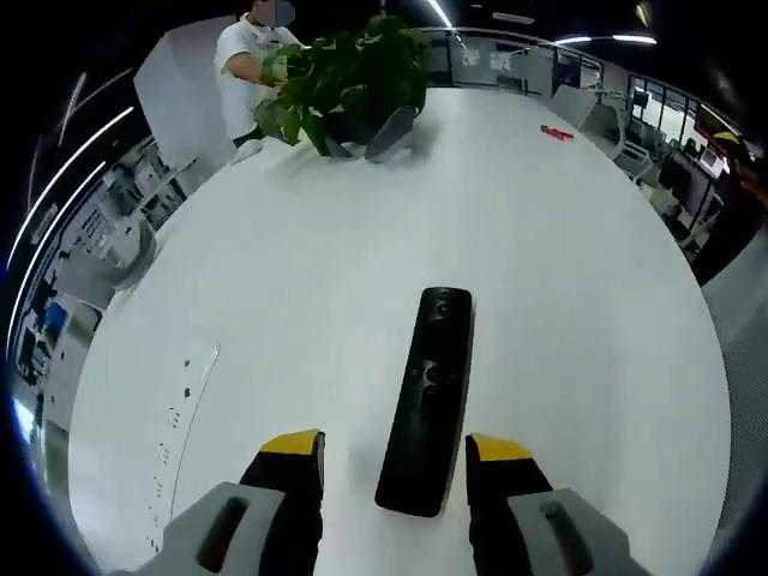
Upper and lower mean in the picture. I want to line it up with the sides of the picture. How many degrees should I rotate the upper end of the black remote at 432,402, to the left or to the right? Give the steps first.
Ends: upper 449,287; lower 408,514
Result: Turn it 10° to the left
